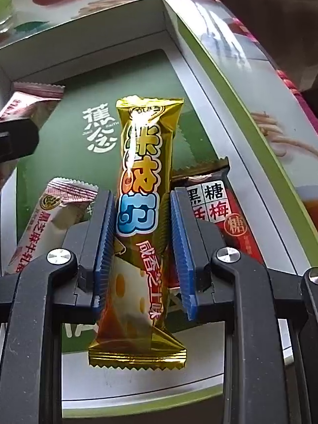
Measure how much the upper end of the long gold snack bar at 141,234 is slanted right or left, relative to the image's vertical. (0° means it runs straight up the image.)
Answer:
Right by 4 degrees
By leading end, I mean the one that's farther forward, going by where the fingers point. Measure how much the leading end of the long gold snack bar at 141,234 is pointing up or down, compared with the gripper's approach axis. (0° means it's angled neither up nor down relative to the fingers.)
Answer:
Up by 39 degrees
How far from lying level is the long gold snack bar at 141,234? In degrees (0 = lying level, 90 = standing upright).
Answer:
2 degrees
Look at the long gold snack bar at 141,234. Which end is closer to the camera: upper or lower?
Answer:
Lower
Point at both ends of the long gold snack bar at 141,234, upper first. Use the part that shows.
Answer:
151,96 and 130,369
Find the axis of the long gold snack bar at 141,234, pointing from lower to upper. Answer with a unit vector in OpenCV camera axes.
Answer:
x=0.04, y=-0.94, z=0.33
